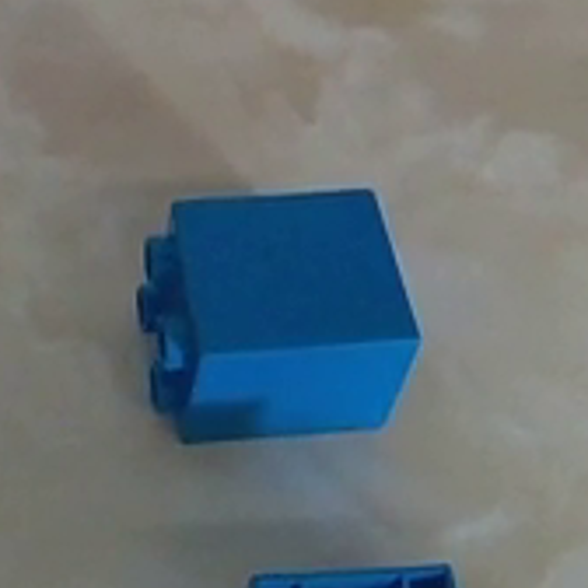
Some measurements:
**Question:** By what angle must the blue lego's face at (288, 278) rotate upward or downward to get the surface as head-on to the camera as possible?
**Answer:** Turn it down by 31 deg.

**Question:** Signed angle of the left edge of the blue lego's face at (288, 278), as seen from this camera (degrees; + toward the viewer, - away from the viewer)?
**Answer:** 11

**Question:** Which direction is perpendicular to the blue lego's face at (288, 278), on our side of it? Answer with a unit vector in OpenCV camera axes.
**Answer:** [0.16, -0.50, -0.85]

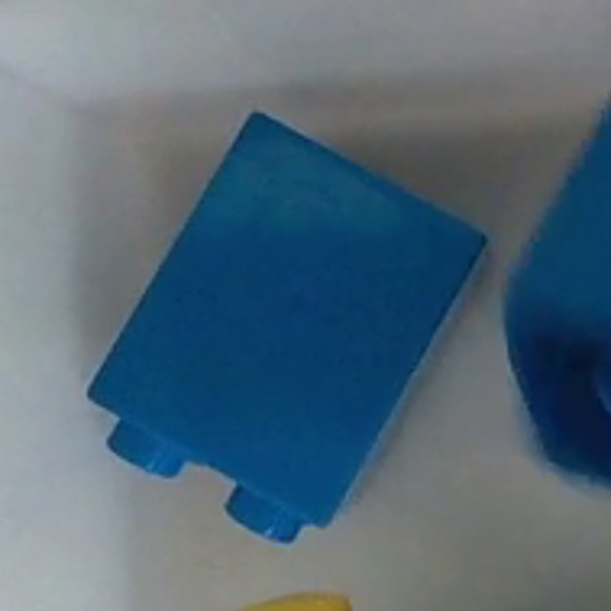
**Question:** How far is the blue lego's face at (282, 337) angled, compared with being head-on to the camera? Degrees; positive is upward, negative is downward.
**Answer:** 1

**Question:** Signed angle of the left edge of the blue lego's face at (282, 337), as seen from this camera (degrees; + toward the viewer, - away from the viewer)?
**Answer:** -10

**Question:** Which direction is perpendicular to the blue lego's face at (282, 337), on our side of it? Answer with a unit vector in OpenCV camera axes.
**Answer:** [-0.16, -0.04, -0.99]

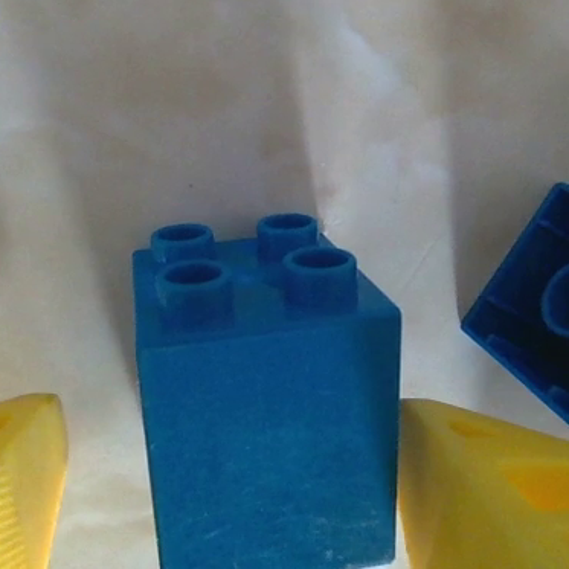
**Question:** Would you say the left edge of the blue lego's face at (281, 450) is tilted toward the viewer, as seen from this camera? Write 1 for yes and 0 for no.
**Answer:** 1

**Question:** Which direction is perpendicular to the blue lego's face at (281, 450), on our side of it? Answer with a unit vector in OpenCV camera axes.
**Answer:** [0.24, 0.36, -0.90]

